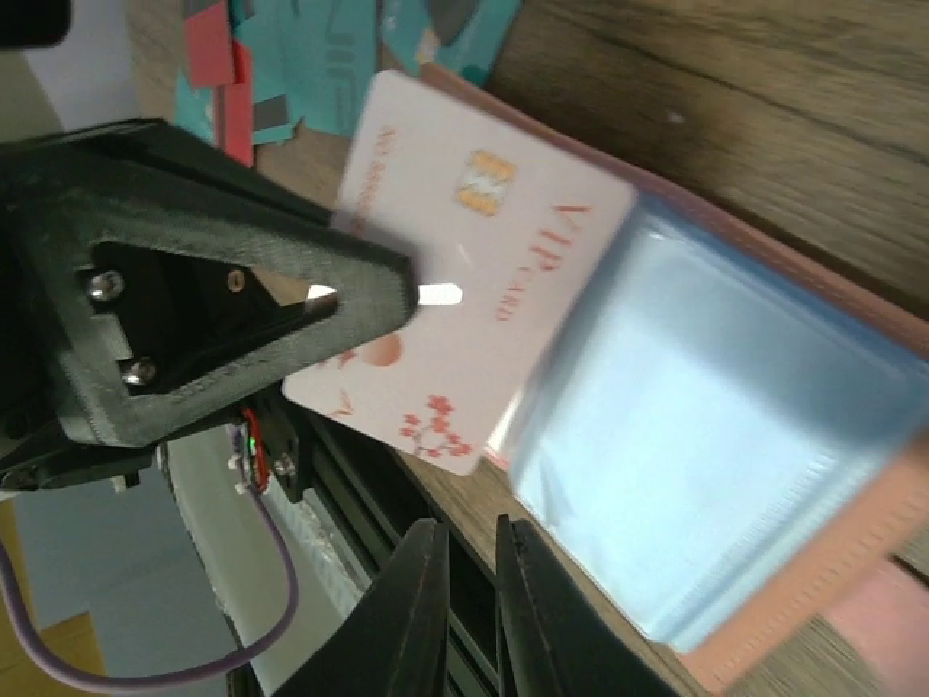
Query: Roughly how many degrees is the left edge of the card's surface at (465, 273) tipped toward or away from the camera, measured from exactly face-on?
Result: away from the camera by 12 degrees
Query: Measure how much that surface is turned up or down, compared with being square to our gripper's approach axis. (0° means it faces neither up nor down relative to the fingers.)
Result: down by 6 degrees
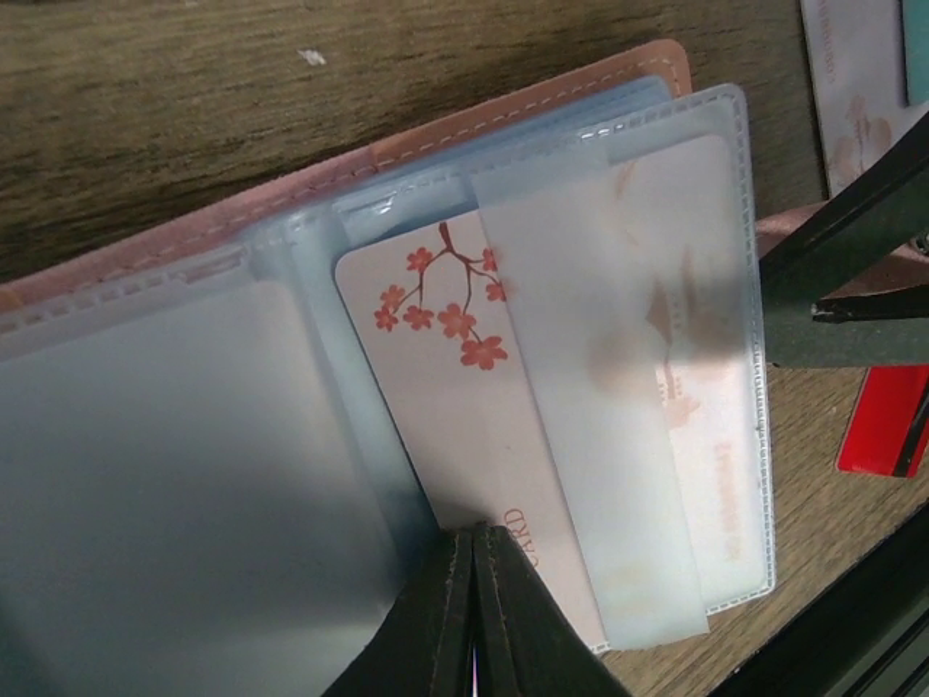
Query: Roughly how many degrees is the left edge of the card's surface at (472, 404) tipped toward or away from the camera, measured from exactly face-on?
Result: toward the camera by 19 degrees
